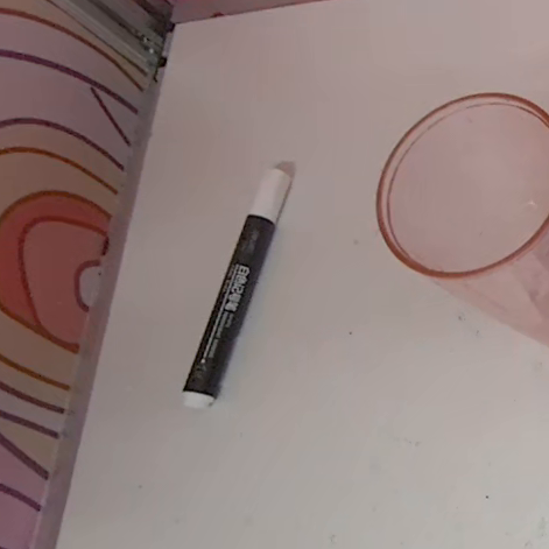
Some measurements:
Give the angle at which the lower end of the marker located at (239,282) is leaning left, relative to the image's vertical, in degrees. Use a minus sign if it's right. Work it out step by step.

Ends: lower (193,408); upper (282,162)
Result: 20

